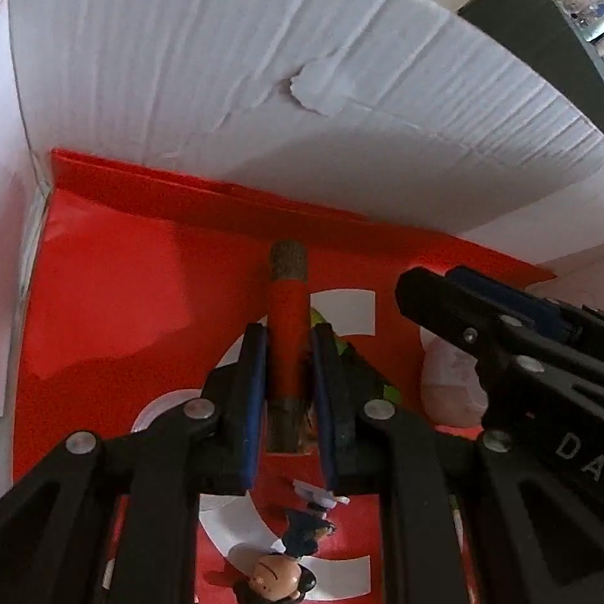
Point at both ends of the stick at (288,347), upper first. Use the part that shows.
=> (290,239) and (286,454)
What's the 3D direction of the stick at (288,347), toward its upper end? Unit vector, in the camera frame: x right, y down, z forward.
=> [0.00, -0.92, 0.39]
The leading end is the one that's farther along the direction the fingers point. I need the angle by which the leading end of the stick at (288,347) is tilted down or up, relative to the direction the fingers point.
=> Up by 42 degrees.
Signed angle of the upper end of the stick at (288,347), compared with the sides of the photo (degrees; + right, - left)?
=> 1
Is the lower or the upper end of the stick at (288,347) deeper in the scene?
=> The upper end.
